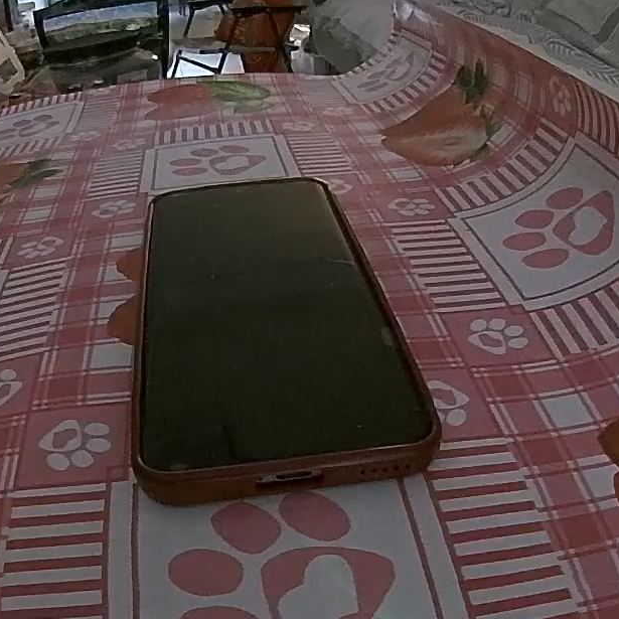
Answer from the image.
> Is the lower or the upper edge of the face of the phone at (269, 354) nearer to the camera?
lower
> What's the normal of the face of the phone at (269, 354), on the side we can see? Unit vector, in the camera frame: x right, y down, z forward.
x=0.00, y=-0.81, z=-0.58
